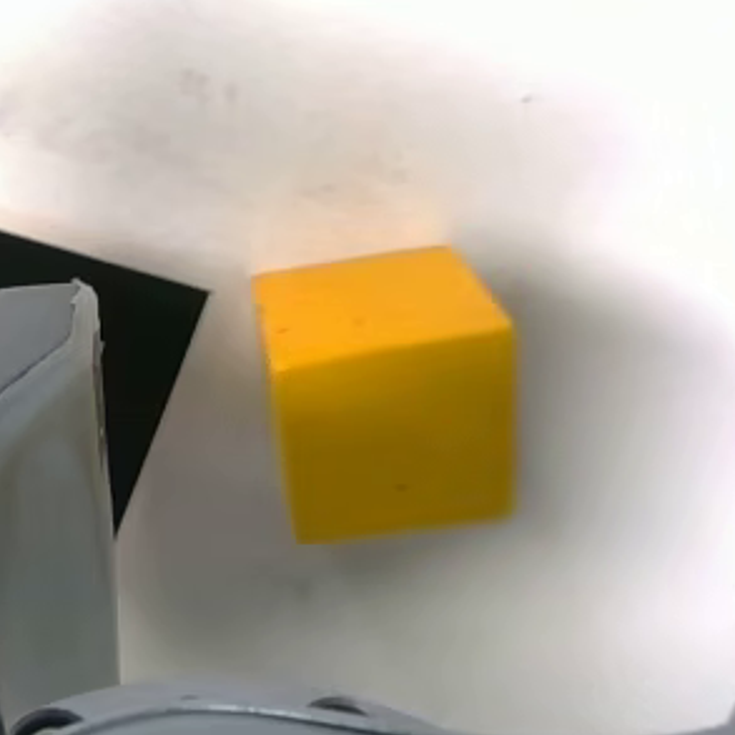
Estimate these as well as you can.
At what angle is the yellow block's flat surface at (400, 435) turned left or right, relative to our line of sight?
15° right
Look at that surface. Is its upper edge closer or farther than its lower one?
Closer
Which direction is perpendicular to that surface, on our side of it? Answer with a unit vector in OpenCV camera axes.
[0.20, 0.47, -0.86]
